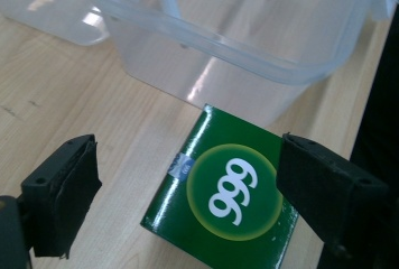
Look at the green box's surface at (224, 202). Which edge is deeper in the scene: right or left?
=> Right
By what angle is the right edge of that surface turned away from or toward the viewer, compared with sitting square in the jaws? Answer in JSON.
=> {"direction": "toward", "degrees": 3}
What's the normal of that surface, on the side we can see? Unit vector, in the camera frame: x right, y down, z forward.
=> x=0.09, y=-0.34, z=-0.93
